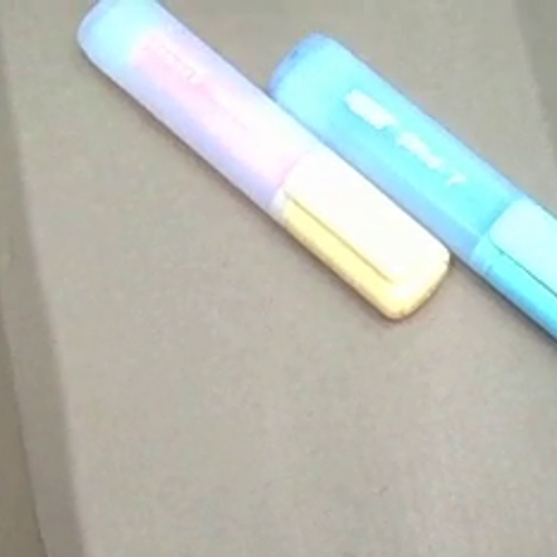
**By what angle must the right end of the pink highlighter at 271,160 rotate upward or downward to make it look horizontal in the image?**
turn it 39 degrees up

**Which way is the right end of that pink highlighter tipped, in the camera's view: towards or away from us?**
towards

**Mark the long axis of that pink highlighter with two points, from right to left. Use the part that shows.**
431,293 and 89,11

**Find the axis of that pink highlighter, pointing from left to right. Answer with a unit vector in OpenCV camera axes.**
[0.72, 0.59, -0.36]

